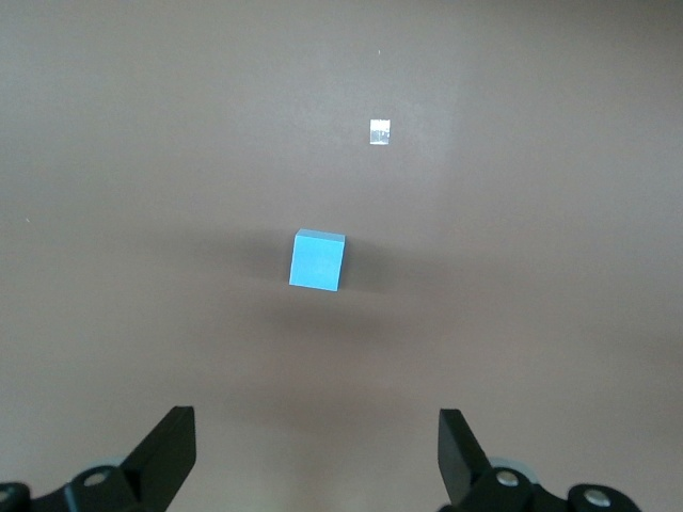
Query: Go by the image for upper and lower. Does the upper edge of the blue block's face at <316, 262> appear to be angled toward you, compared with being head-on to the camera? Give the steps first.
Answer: Normal (right, down, forward): (-0.03, 0.25, -0.97)
Result: Yep
